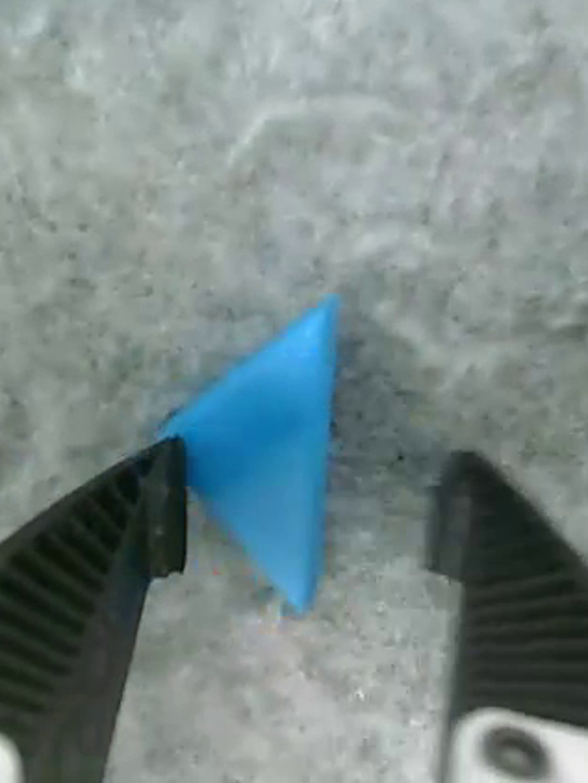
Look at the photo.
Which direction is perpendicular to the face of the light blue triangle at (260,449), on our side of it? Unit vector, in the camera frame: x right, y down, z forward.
[-0.29, 0.25, -0.93]

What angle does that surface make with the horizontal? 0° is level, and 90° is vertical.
16°.

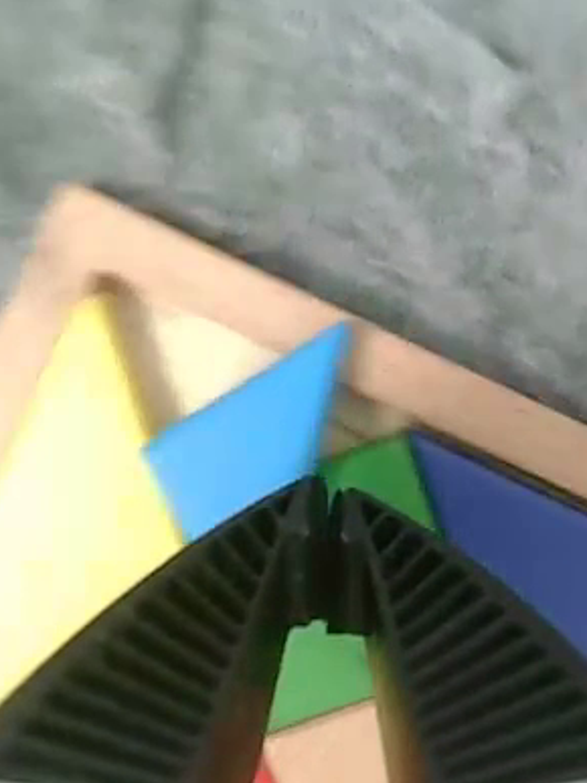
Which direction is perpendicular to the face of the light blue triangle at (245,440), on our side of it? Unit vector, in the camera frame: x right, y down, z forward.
[-0.17, 0.05, -0.98]

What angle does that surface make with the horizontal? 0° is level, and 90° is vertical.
8°.

